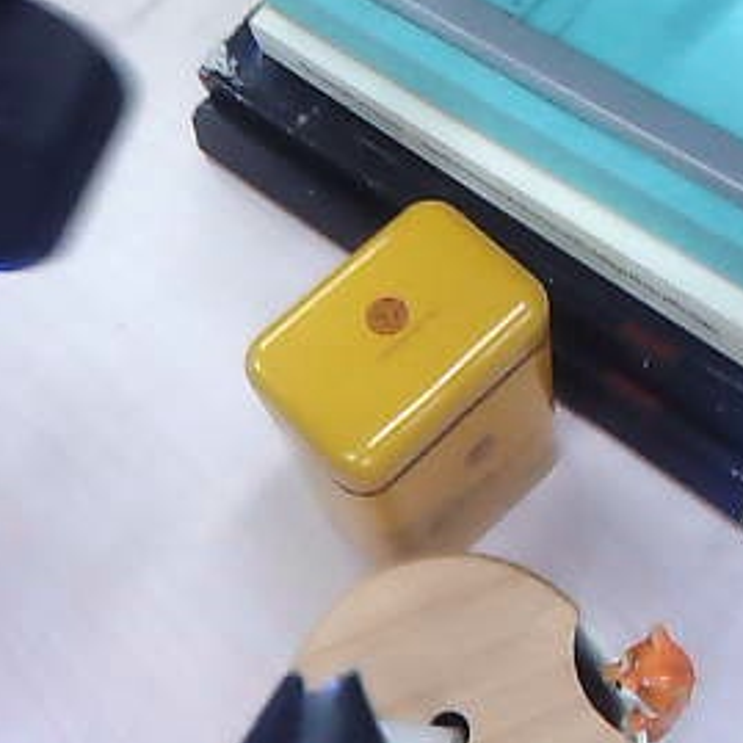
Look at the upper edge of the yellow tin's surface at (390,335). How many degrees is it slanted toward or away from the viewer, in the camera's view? Away by 24 deg
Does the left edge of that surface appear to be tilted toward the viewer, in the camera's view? No
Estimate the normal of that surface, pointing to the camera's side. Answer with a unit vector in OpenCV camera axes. (-0.16, -0.38, -0.91)
